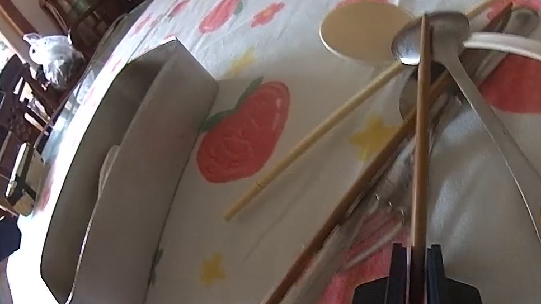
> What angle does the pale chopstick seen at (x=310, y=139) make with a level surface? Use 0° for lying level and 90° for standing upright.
3°
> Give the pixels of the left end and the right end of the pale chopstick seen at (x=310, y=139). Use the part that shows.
(x=225, y=219) and (x=402, y=64)
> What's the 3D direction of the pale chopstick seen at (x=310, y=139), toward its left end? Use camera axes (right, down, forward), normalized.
(-0.73, 0.65, 0.21)
